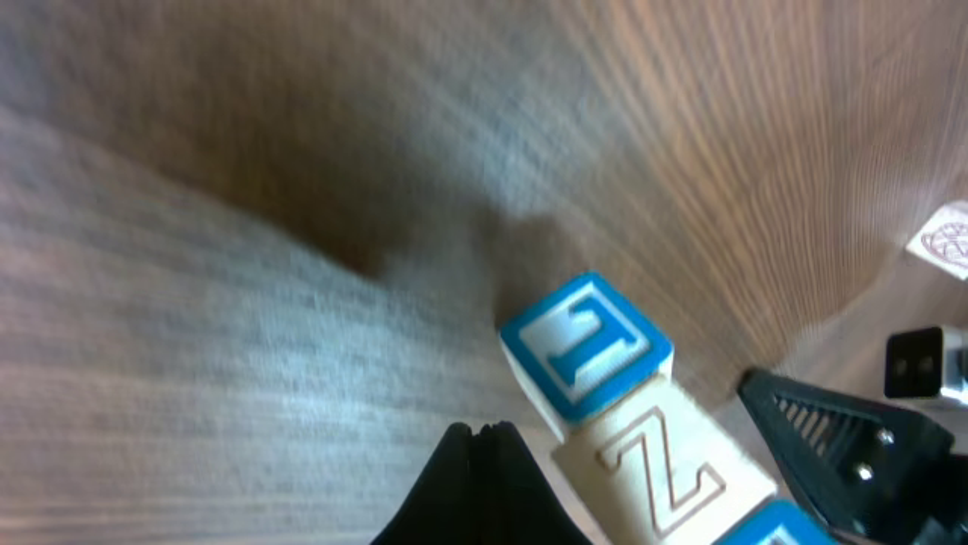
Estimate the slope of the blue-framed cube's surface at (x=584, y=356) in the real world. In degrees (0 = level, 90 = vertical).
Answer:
90°.
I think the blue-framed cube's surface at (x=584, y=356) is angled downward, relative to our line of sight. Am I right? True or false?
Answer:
False.
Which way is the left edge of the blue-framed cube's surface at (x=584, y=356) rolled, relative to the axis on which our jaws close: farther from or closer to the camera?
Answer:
Farther from the camera.
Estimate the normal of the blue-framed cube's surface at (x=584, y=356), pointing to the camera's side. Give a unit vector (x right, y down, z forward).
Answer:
(-0.28, -0.59, -0.76)
